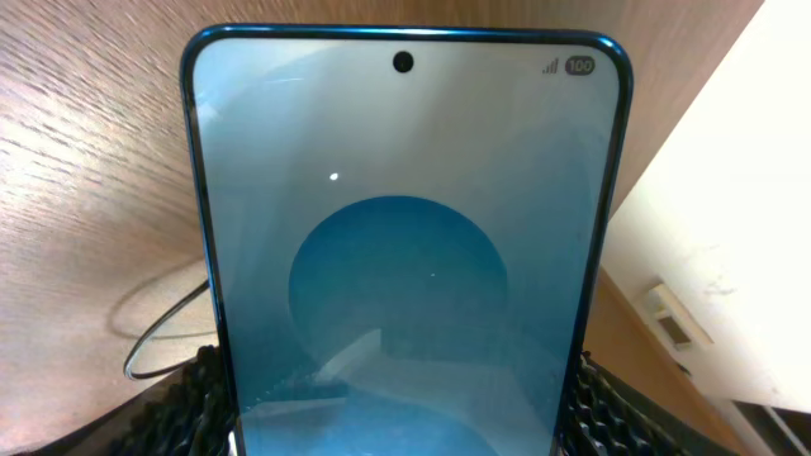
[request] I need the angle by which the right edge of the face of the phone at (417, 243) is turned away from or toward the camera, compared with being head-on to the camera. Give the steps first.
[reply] Normal (right, down, forward): (0.00, 0.33, -0.94)
Result: Away by 1 degree.
